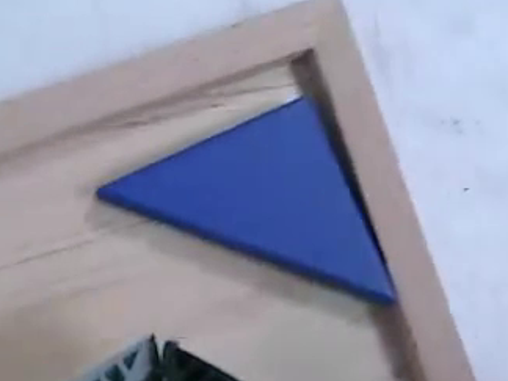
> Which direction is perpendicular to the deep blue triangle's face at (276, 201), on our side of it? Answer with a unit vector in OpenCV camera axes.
(0.11, -0.04, -0.99)
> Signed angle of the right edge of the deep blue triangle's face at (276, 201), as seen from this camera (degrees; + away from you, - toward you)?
8
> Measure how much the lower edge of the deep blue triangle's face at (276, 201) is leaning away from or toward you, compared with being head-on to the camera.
2 degrees toward
